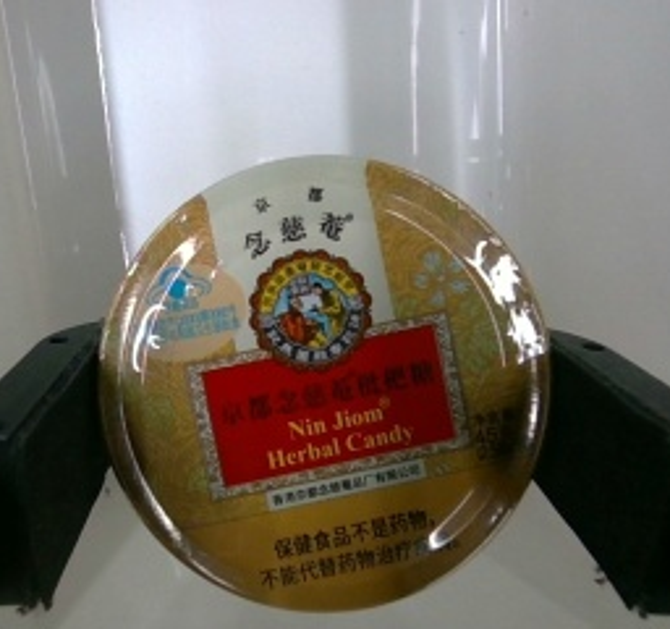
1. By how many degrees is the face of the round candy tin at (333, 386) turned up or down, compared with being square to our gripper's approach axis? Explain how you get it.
Normal (right, down, forward): (0.16, 0.04, -0.99)
Fingers: (-0.13, -0.31, 0.94)
Result: 16° up
